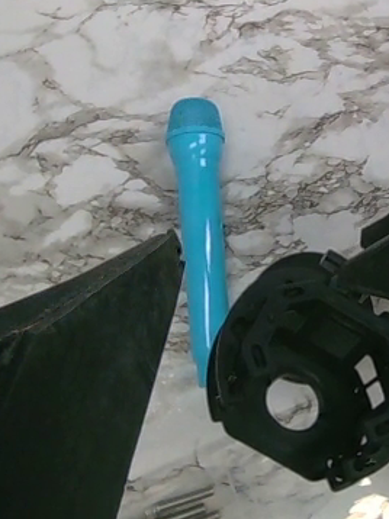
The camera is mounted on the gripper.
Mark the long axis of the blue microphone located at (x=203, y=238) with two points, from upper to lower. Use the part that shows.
(x=197, y=97) and (x=210, y=385)
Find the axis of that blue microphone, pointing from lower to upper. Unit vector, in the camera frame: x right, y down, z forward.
(-0.06, -0.99, 0.13)
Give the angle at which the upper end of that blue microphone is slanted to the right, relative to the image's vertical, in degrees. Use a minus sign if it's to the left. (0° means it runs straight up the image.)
-3
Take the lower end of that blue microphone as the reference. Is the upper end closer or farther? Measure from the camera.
Farther
